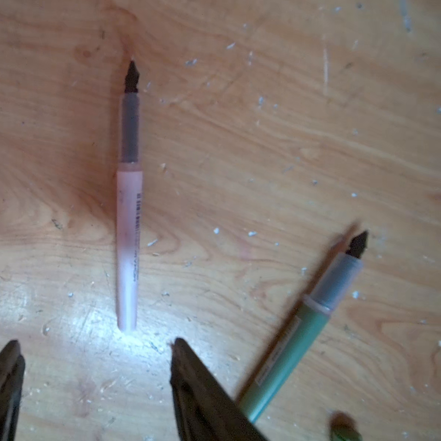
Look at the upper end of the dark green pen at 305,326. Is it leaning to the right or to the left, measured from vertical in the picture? right
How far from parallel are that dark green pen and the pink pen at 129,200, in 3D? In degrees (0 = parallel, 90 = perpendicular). 24 degrees
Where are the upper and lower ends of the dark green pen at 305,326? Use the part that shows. 368,231 and 245,416
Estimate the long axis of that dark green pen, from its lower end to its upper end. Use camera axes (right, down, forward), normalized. x=0.46, y=-0.89, z=-0.03
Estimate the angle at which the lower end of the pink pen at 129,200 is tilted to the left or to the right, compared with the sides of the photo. left by 1 degree
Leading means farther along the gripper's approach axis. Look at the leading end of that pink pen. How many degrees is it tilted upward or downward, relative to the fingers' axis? up by 74 degrees
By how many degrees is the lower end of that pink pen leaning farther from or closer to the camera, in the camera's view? farther by 11 degrees
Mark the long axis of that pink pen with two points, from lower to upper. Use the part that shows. 127,333 and 130,60
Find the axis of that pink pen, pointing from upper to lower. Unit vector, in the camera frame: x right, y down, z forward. x=-0.08, y=0.97, z=0.21
